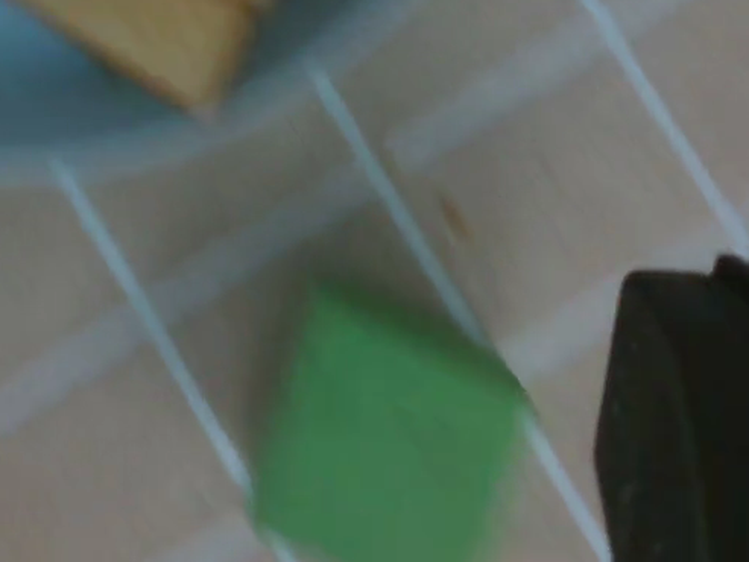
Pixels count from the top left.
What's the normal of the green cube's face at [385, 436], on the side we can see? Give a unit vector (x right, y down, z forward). [0.08, 0.18, -0.98]
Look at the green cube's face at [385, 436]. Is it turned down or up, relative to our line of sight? Down
